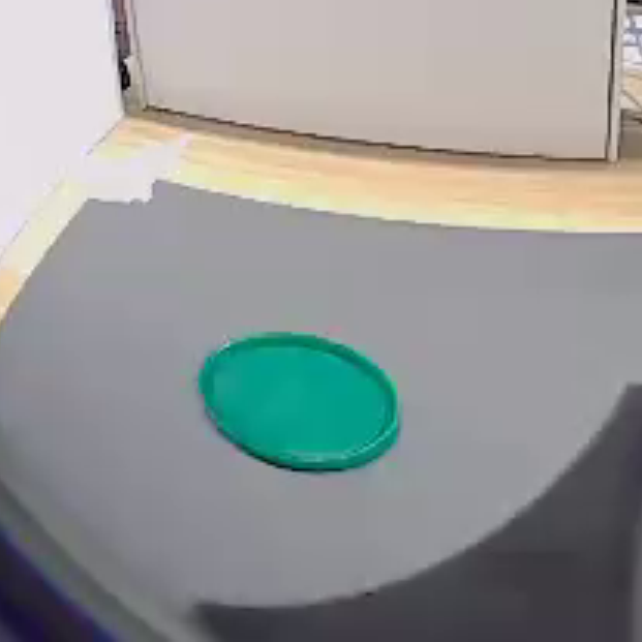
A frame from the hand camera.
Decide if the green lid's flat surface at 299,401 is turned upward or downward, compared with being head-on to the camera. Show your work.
Normal (right, down, forward): (-0.11, -0.80, -0.59)
Result: upward
